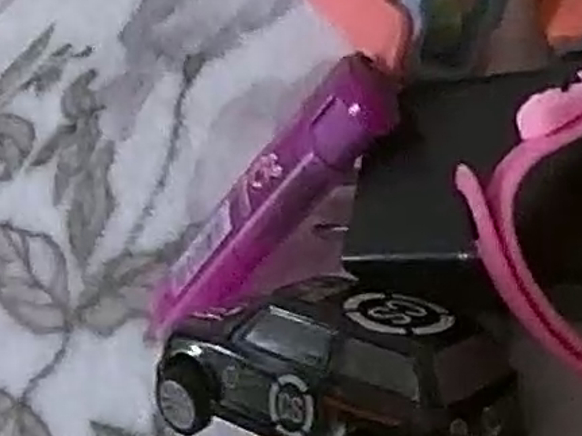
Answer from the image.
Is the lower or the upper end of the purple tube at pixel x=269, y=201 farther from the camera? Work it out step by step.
Ends: upper x=385, y=75; lower x=159, y=332
Axis, lower to upper (right, down, forward): [0.55, -0.59, -0.59]
Result: the lower end
